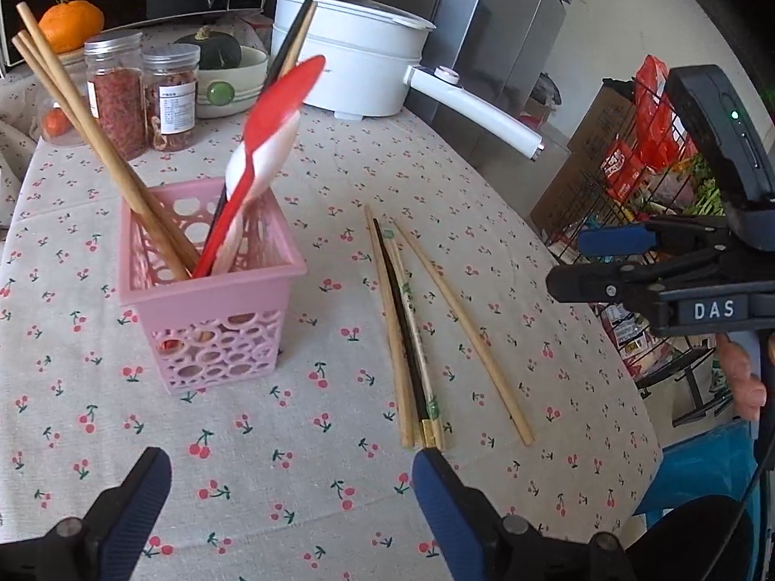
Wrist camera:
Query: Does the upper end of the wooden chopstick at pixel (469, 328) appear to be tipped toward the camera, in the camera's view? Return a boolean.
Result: false
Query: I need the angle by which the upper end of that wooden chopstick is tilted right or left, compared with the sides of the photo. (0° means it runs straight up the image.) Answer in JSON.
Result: {"direction": "left", "degrees": 31}
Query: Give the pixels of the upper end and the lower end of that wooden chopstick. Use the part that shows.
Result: (394, 219) and (530, 445)
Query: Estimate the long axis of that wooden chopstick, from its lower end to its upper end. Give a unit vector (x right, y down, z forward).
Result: x=-0.45, y=-0.76, z=0.47
